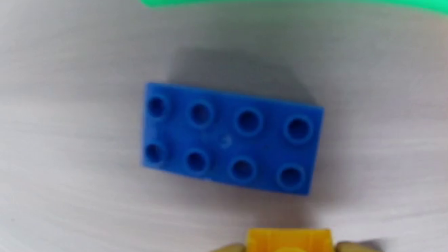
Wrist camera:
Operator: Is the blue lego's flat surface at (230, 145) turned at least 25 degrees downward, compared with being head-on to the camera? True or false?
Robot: False.
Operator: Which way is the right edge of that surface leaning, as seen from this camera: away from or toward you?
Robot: Toward.
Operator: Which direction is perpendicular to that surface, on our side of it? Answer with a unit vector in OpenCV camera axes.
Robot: (-0.19, 0.16, -0.97)
